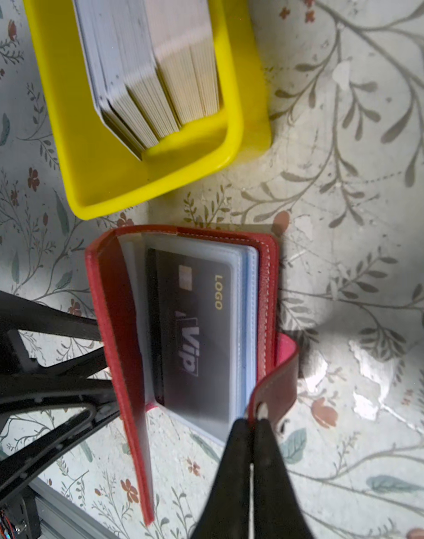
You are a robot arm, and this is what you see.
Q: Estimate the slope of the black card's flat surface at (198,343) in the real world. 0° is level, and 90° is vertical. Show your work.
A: Normal (right, down, forward): (-0.59, 0.21, -0.78)
Up: (-0.61, 0.18, -0.77)
Result: 3 degrees
